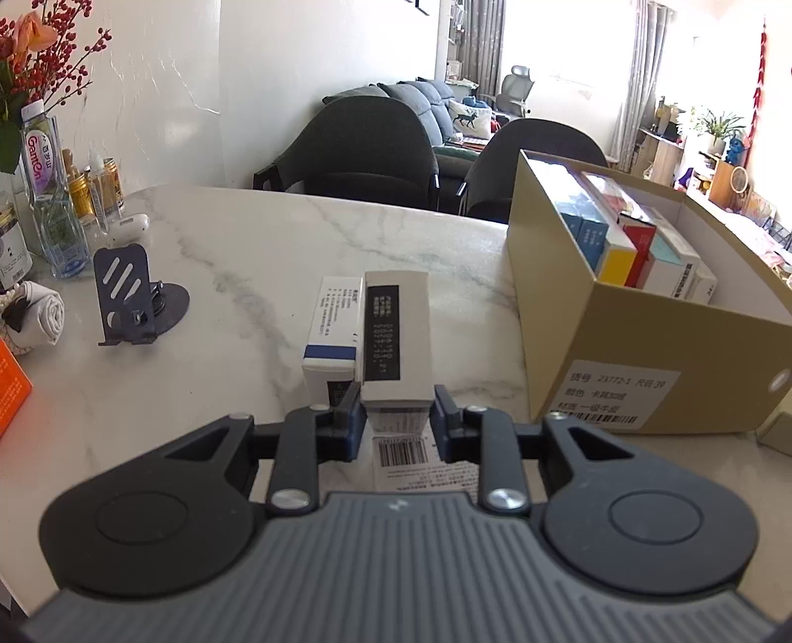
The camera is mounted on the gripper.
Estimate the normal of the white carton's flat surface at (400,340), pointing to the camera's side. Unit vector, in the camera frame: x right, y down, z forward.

[-0.07, -0.37, -0.93]

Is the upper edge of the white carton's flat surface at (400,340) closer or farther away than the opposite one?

Farther away.

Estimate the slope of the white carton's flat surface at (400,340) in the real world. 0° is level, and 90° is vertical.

29 degrees.

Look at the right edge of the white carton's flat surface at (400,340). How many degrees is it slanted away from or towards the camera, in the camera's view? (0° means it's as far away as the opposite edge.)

Towards the camera by 3 degrees.

